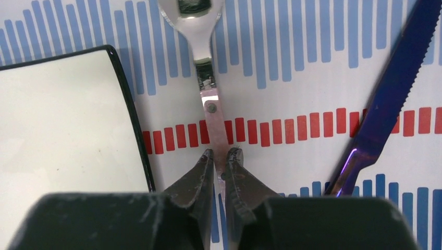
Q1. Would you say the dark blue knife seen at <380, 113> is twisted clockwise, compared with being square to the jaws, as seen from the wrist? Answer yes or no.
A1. yes

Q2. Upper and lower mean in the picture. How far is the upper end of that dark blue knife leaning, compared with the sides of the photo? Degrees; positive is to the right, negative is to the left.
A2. 27

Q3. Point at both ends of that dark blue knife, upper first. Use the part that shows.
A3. <438, 0> and <337, 200>

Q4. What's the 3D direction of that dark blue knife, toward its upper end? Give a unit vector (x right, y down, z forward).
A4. x=0.35, y=-0.92, z=-0.15

